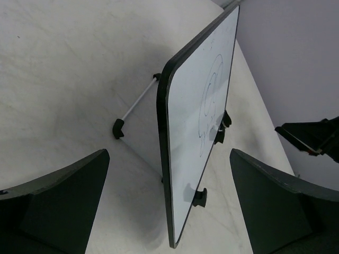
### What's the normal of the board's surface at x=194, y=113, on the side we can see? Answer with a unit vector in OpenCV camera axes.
x=0.93, y=0.20, z=-0.32

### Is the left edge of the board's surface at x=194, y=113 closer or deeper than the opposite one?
closer

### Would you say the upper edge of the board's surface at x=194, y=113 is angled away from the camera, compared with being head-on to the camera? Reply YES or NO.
NO

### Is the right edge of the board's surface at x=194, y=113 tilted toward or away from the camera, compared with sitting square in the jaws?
away

